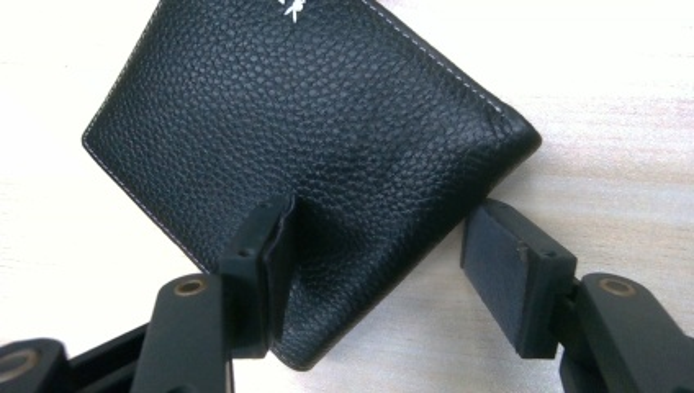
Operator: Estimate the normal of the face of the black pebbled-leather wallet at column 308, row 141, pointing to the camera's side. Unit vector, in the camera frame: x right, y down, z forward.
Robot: [-0.27, 0.11, -0.96]
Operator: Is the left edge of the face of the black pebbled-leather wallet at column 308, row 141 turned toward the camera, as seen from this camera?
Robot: No.
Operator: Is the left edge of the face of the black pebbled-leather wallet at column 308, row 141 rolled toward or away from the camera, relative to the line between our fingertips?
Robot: Away.
